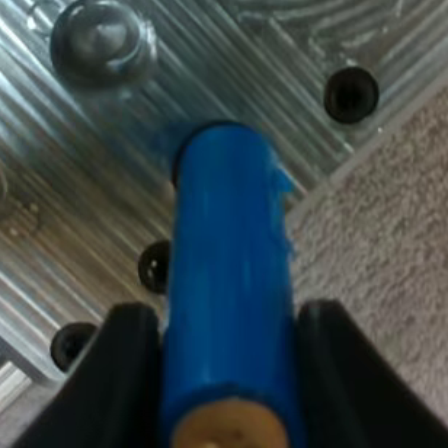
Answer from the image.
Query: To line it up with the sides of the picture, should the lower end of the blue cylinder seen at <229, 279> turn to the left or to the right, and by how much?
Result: Turn it 2 deg left.
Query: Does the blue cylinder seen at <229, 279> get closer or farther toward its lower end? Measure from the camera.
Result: Closer.
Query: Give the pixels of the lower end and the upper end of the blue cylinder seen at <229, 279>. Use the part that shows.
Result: <235, 447> and <223, 124>
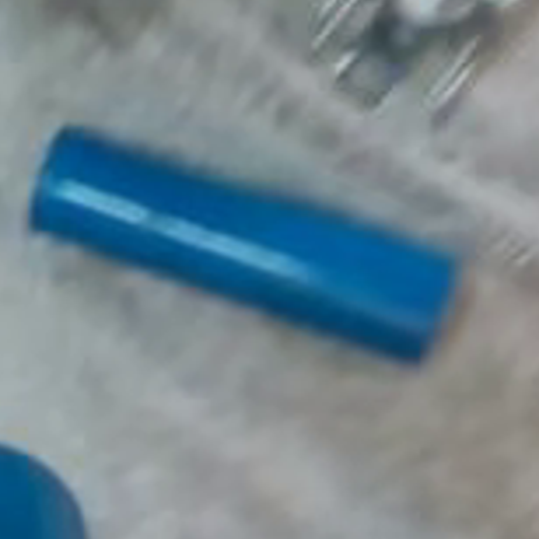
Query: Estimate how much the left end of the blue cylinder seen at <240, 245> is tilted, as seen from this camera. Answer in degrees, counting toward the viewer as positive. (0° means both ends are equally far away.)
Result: -5
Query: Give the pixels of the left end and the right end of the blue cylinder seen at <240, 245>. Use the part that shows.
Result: <40, 172> and <448, 320>
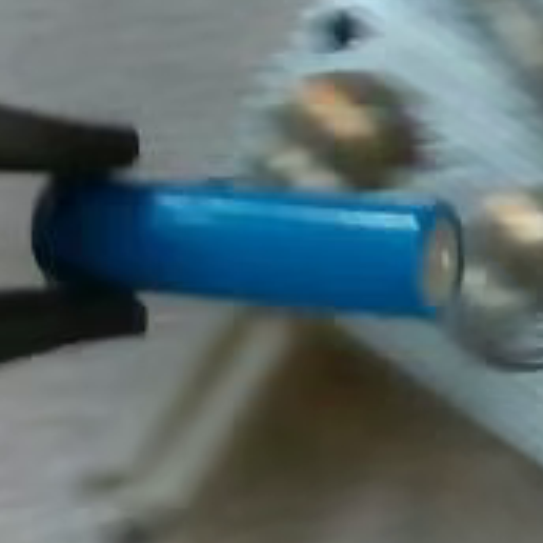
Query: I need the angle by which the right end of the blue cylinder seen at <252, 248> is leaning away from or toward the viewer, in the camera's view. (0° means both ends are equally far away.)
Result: 23 deg toward.
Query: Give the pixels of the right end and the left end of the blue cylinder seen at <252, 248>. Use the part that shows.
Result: <460, 271> and <33, 223>
